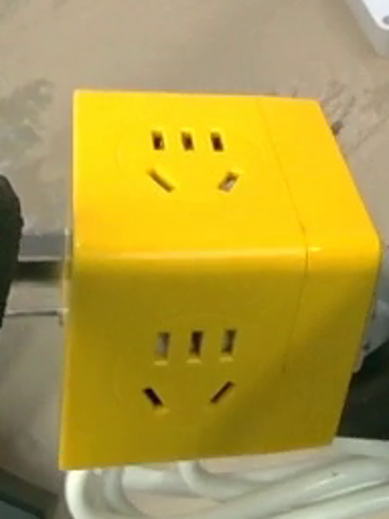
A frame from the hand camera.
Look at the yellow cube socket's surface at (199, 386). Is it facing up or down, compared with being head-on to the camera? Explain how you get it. Normal (right, down, forward): (0.13, 0.67, -0.73)
Result: down
